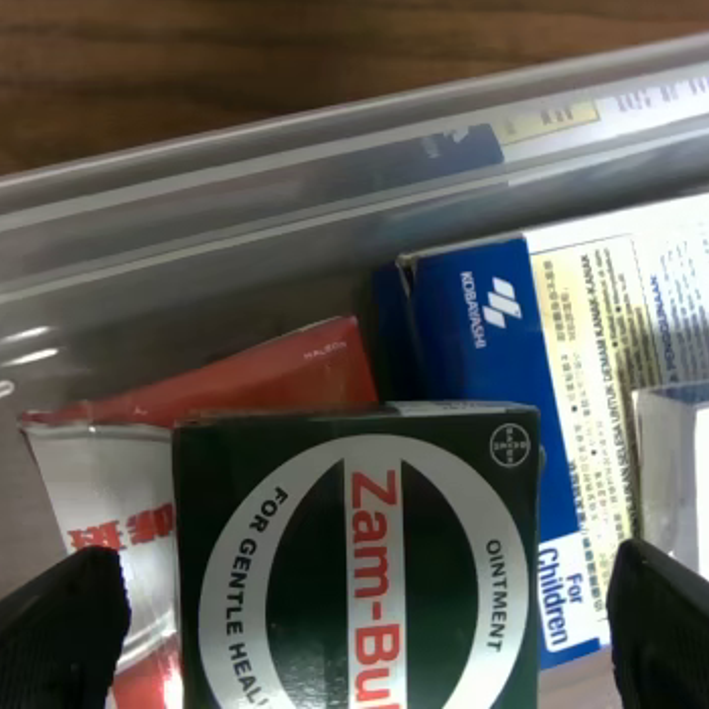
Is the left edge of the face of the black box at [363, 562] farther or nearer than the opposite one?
Nearer

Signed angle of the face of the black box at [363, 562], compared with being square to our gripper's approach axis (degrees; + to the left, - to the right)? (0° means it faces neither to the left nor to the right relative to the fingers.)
-13

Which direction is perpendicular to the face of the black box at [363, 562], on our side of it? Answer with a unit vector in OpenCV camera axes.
[0.21, -0.01, -0.98]

